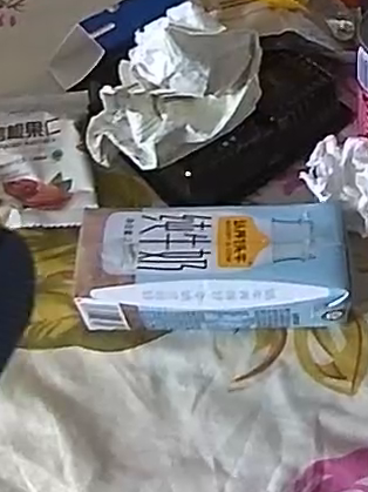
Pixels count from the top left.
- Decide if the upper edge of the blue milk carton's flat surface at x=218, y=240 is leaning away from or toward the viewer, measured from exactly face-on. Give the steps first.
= Normal (right, down, forward): [-0.11, -0.55, -0.82]
Result: Away from the viewer
